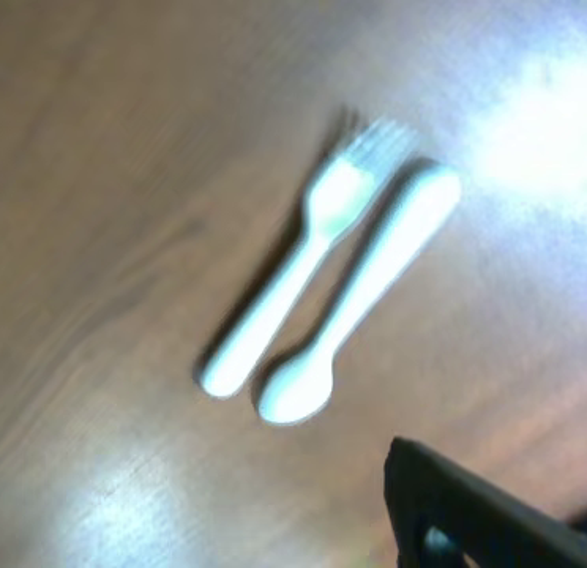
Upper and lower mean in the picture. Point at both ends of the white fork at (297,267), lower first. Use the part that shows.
(211,396) and (393,122)
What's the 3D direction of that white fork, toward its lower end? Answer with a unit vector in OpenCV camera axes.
(-0.51, 0.81, 0.29)
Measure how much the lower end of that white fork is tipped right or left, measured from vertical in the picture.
34 deg left
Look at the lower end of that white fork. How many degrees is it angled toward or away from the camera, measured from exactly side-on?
16 deg away
